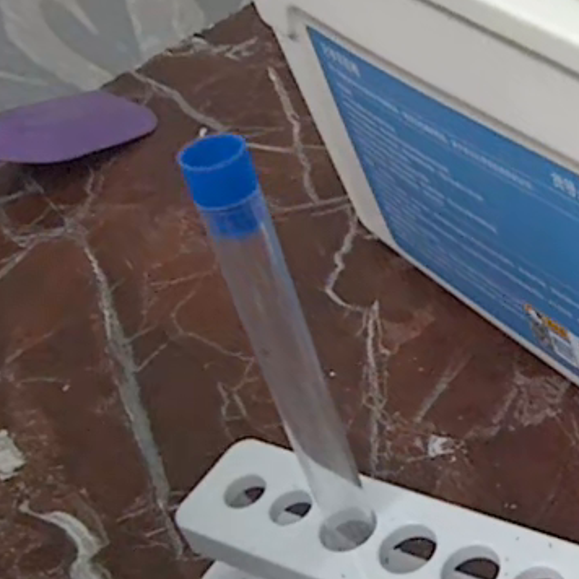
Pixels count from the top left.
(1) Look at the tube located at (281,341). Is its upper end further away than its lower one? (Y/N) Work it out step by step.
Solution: Ends: upper (203,138); lower (354,532)
Axis, lower to upper (right, down, forward): [-0.28, -0.78, -0.56]
Result: N
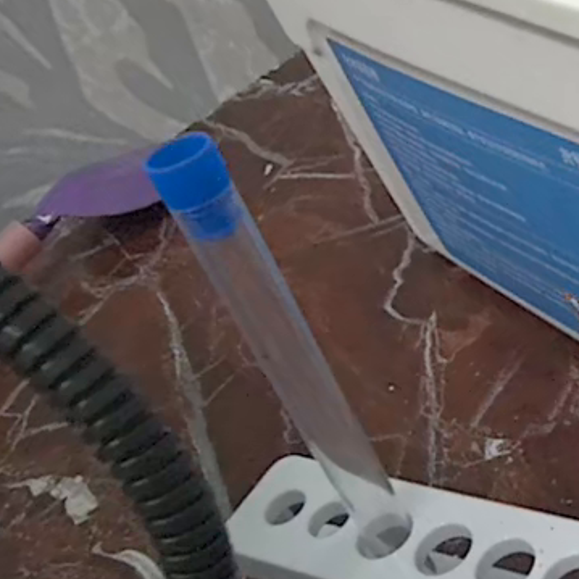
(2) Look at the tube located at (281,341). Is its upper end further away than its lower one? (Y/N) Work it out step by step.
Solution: Ends: upper (171,141); lower (383,525)
Axis, lower to upper (right, down, forward): [-0.40, -0.78, -0.48]
Result: N
